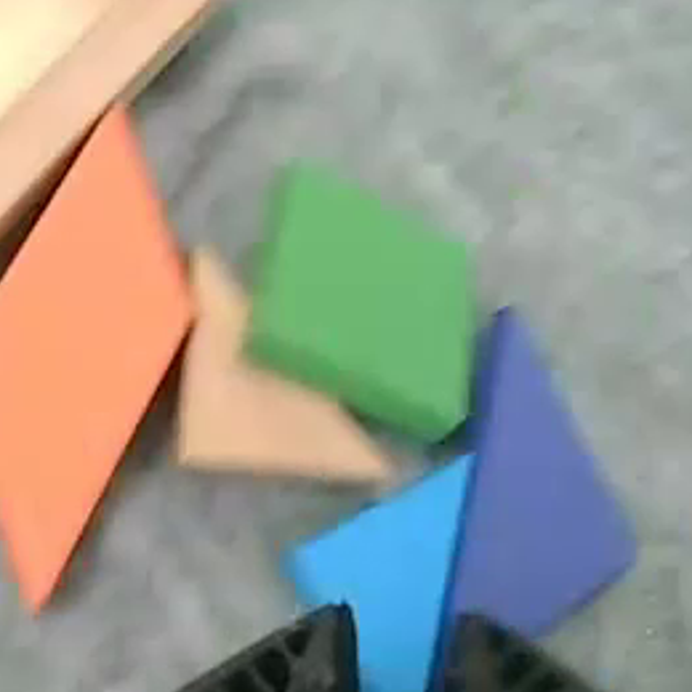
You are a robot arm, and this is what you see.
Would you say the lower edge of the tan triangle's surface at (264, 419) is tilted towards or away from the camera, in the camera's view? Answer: Towards the camera.
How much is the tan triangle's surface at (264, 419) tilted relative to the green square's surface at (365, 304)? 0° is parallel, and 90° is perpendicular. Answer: 14°.
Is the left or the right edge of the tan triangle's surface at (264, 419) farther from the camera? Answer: The right edge.
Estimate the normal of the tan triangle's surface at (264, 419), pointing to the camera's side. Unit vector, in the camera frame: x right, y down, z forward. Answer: x=0.28, y=-0.30, z=-0.91
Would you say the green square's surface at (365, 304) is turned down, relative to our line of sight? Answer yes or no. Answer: No.
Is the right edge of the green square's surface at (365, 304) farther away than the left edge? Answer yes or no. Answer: Yes.
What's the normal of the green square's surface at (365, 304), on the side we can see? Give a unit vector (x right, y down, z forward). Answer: x=0.44, y=-0.44, z=-0.79
